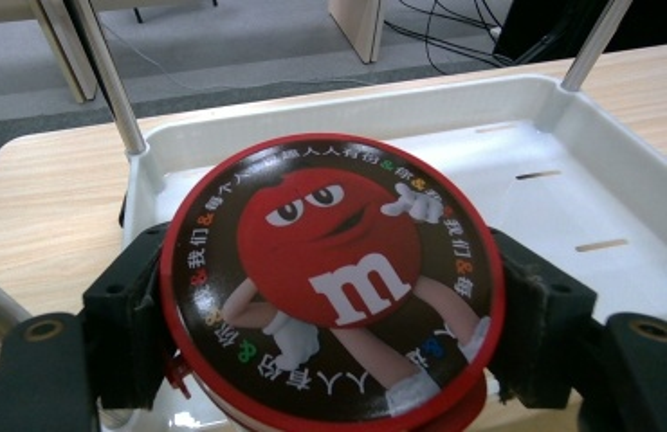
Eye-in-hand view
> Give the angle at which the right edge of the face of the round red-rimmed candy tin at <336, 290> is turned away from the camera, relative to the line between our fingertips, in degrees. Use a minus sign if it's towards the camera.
0
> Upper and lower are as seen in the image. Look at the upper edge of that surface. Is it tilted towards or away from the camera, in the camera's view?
Away
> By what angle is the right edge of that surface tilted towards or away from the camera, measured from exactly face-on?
7° away
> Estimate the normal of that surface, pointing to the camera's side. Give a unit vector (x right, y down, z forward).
[0.10, -0.57, -0.82]
